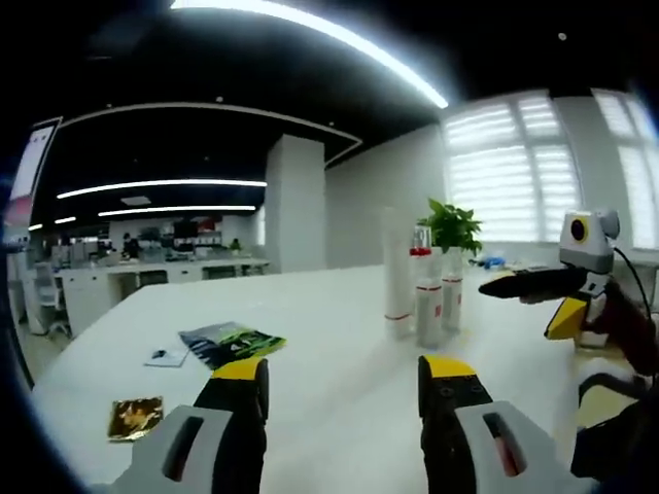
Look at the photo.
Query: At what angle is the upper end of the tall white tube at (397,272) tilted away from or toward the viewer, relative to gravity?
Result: 1° away
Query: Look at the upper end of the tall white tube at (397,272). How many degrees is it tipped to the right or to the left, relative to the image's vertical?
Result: 1° left
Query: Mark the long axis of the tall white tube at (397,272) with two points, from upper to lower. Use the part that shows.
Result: (394,206) and (397,338)
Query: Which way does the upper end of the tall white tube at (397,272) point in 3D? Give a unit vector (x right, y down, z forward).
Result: [-0.05, -1.00, 0.01]
